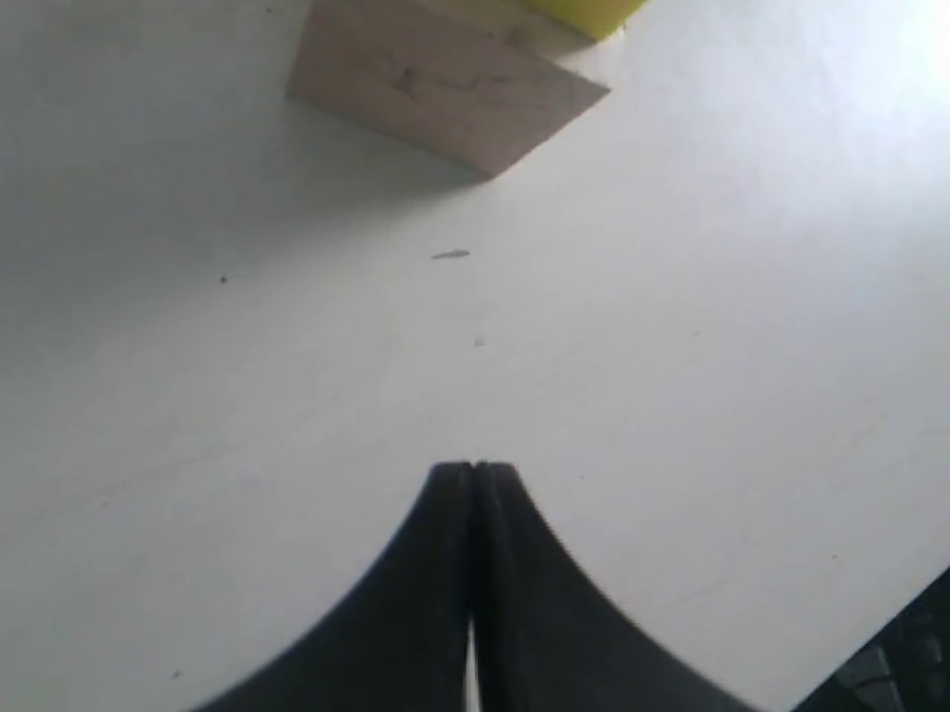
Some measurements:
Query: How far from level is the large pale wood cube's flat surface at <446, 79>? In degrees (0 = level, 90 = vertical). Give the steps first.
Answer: Normal (right, down, forward): (-0.23, 0.96, -0.14)
Up: (0.36, -0.08, -0.93)
Result: 88 degrees
